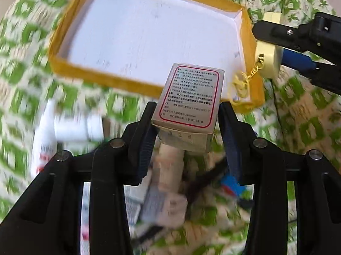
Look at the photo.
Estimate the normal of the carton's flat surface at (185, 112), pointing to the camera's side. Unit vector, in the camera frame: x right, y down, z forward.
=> [-0.03, -0.48, -0.88]
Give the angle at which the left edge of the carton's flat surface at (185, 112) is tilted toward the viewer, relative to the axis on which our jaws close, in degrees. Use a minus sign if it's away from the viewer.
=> 2
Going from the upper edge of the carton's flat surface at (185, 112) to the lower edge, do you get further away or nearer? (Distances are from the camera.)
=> Nearer.
